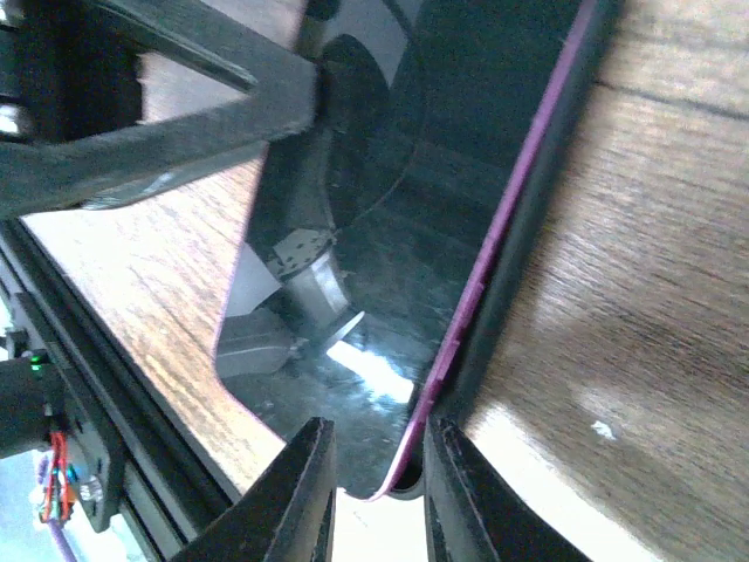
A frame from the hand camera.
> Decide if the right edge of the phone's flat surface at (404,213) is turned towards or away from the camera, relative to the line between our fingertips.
towards the camera
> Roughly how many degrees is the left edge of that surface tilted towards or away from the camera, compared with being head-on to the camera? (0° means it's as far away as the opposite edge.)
34 degrees away from the camera
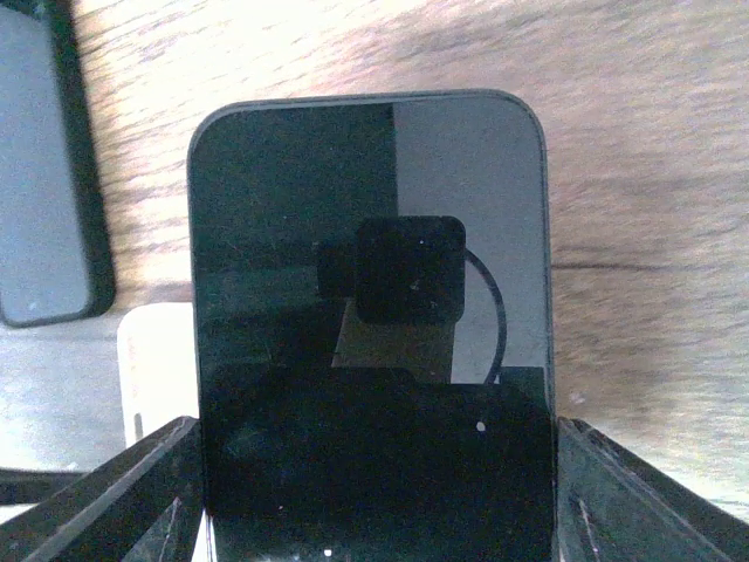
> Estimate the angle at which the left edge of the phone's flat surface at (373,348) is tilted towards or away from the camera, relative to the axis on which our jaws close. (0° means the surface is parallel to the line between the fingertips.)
2 degrees away from the camera
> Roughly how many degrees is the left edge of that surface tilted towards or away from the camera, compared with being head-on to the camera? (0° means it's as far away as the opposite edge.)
3 degrees away from the camera
